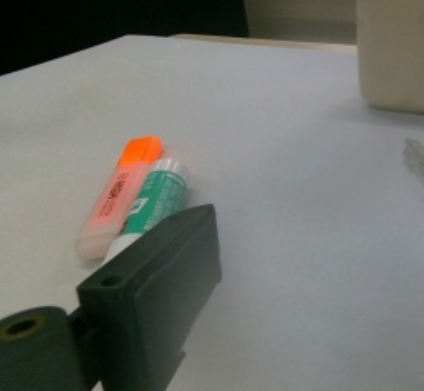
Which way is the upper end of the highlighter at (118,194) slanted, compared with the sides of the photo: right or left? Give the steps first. Ends: upper (149,133); lower (84,260)
Result: right
